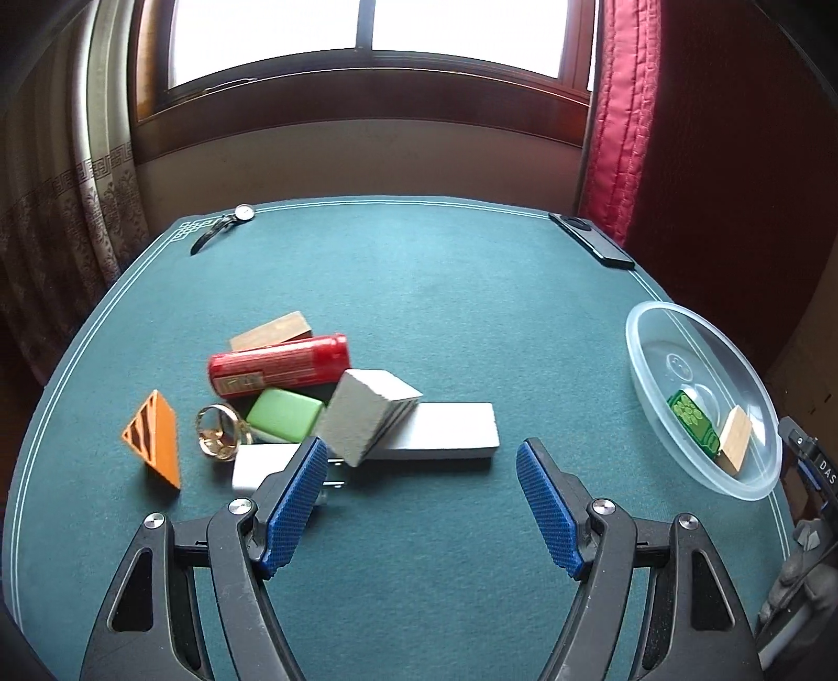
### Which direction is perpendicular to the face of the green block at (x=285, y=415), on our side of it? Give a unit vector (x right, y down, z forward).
[0.09, -0.70, -0.71]

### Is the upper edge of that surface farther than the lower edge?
yes

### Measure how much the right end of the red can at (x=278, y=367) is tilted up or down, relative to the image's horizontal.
up by 10°

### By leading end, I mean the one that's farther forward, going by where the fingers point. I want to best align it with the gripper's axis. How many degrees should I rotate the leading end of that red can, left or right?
turn it left by 74°

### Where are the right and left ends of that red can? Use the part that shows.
(x=349, y=354) and (x=209, y=379)

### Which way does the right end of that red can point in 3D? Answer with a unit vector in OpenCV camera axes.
[0.95, -0.16, 0.26]

